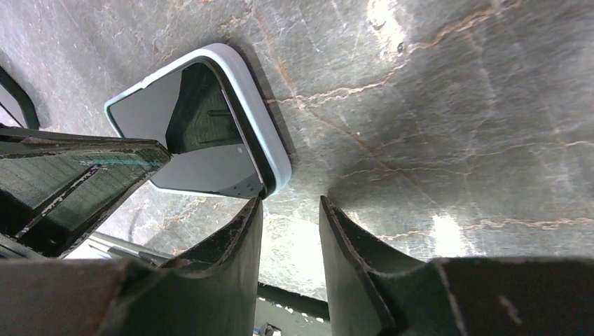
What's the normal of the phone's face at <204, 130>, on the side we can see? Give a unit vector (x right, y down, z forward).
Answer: x=-0.57, y=0.52, z=-0.64
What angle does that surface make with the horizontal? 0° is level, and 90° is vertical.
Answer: 1°
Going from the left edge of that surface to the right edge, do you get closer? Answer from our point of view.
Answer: yes
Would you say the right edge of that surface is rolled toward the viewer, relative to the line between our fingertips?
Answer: yes
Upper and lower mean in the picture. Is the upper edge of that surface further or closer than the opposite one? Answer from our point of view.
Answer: closer
